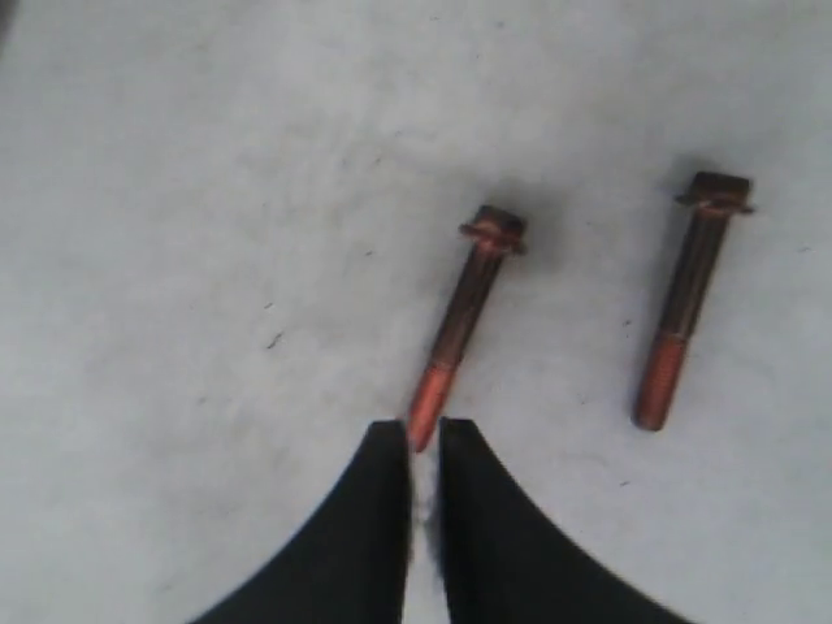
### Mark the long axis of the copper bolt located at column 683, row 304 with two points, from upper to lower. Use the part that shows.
column 724, row 174 and column 644, row 429

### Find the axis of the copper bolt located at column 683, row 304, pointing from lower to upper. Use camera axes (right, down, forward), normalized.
[0.21, -0.95, -0.24]

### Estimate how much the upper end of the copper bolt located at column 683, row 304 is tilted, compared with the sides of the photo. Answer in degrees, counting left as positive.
-17

